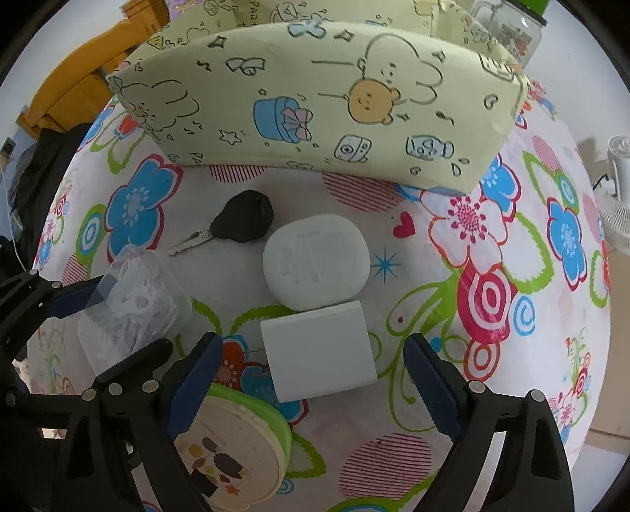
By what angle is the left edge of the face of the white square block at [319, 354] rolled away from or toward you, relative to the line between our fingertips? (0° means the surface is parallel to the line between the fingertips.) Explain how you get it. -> Normal (right, down, forward): x=-0.03, y=-0.27, z=-0.96
Line between the fingertips: x=1.00, y=0.00, z=0.01
Result: Away by 3 deg.
